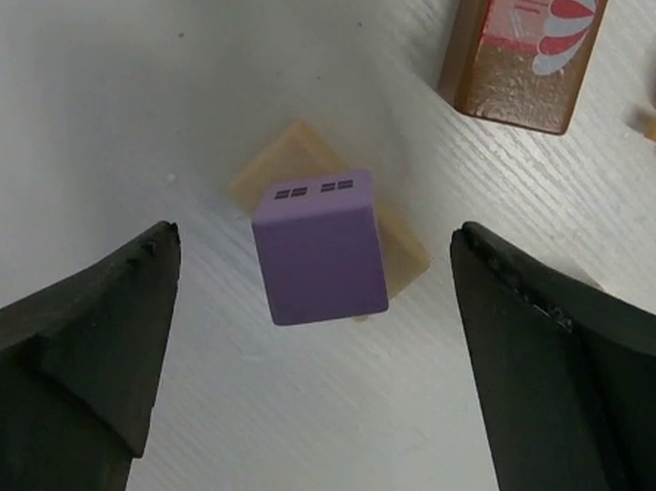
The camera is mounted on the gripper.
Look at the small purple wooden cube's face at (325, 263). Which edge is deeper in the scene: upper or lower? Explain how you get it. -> Normal (right, down, forward): (-0.05, 0.40, -0.92)
Result: lower
